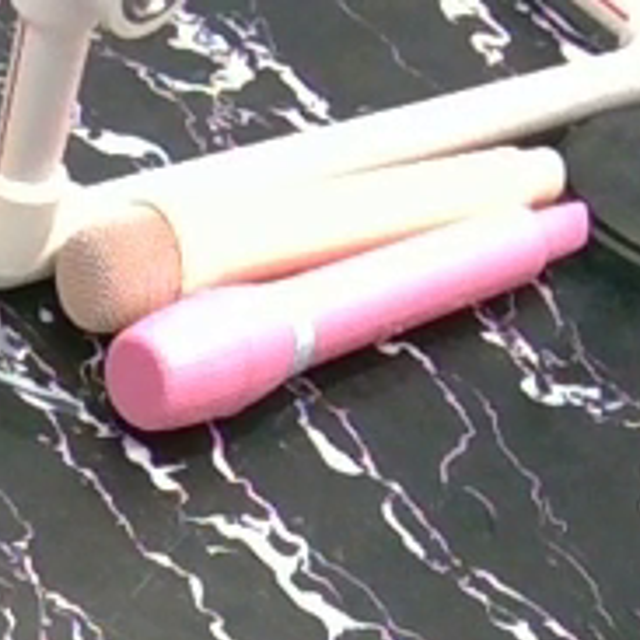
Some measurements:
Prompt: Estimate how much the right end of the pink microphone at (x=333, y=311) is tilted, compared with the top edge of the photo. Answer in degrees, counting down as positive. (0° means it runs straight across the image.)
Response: -21

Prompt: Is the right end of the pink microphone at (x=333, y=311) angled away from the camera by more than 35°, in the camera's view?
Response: Yes

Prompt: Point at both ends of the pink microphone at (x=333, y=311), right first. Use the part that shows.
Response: (x=586, y=216) and (x=109, y=395)

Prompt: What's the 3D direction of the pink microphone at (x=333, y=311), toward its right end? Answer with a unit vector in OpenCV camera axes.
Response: (0.64, -0.21, 0.74)

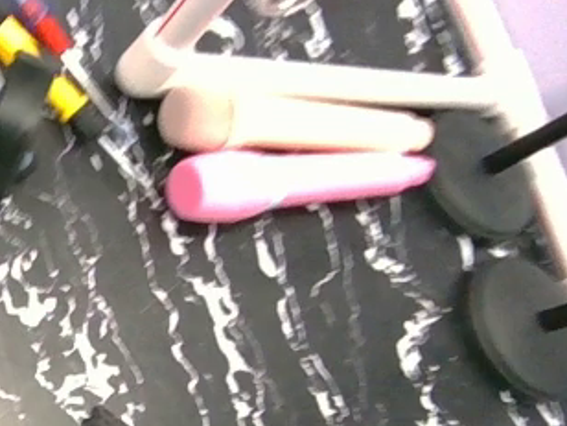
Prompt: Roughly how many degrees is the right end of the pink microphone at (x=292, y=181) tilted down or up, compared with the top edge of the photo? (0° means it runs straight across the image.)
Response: Up by 4°

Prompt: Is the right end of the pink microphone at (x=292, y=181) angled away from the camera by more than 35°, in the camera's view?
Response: Yes

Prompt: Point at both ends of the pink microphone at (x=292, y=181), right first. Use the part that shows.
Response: (x=433, y=171) and (x=166, y=190)

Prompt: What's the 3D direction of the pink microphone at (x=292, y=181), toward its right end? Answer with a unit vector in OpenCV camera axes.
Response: (0.64, -0.05, 0.77)

